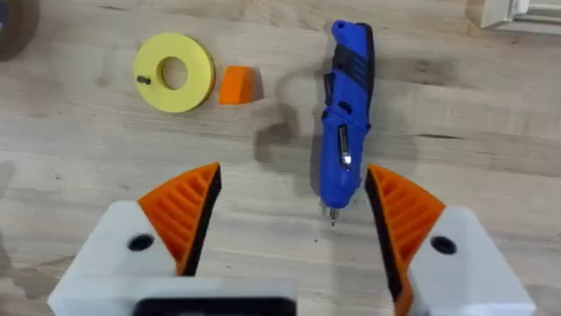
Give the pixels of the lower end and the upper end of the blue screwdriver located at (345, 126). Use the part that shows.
(333, 225) and (357, 21)
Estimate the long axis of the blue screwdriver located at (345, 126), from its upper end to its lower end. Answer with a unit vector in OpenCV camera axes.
(-0.09, 0.98, 0.15)
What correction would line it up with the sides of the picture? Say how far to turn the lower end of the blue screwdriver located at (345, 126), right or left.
turn it 7 degrees right
